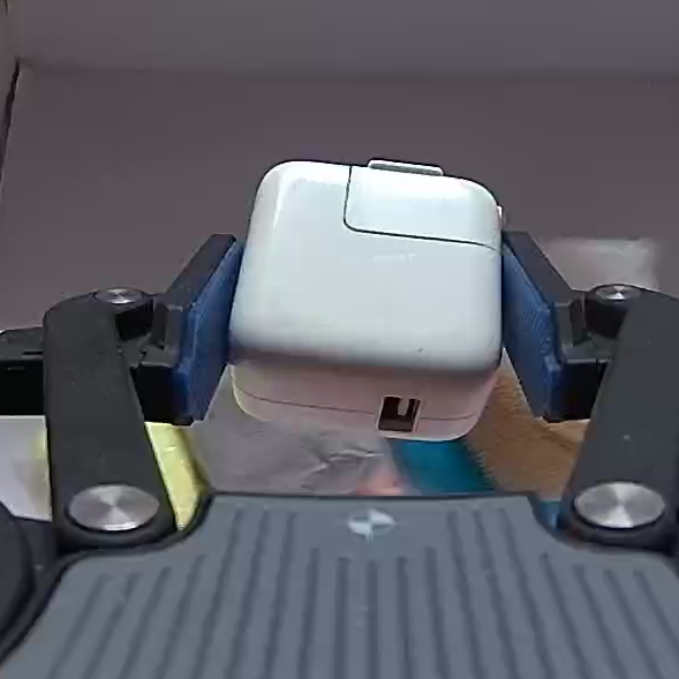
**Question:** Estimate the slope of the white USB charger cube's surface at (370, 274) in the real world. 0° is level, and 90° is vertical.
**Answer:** 8°

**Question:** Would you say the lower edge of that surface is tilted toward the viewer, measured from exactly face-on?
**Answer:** yes

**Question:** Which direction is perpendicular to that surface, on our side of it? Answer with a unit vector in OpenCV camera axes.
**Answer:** x=0.00, y=-0.44, z=-0.90

